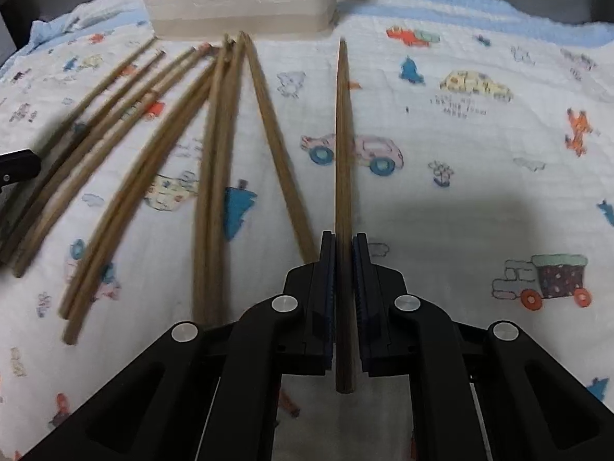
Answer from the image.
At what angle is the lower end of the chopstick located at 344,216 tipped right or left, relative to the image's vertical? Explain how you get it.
Ends: lower 345,392; upper 342,38
Result: 1 degree right

